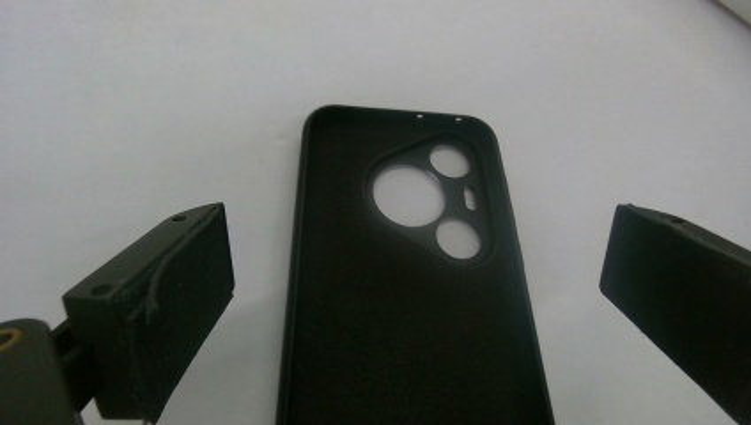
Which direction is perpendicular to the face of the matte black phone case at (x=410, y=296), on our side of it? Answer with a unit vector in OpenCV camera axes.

(0.15, -0.50, -0.86)

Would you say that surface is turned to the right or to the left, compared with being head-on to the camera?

to the right

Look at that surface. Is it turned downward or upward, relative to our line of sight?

upward

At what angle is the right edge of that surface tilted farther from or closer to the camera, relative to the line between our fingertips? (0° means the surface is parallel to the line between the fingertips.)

8° farther from the camera

